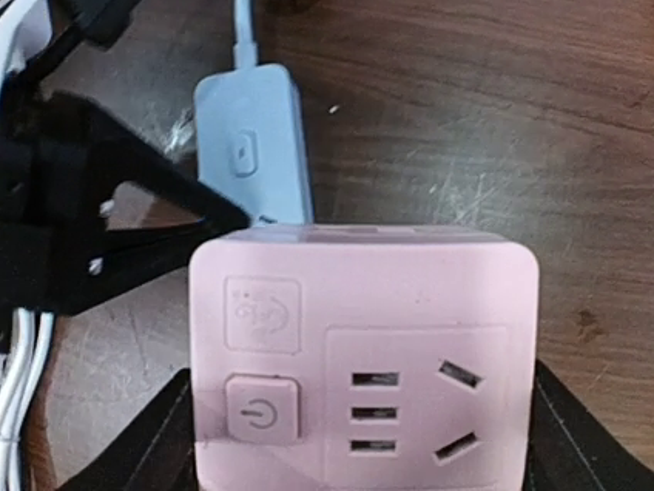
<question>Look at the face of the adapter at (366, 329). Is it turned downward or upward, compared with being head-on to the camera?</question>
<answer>Down</answer>
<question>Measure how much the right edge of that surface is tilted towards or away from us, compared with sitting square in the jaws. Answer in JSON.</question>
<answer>{"direction": "towards", "degrees": 1}</answer>
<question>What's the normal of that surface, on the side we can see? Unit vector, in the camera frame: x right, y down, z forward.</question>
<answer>(-0.06, 0.10, -0.99)</answer>
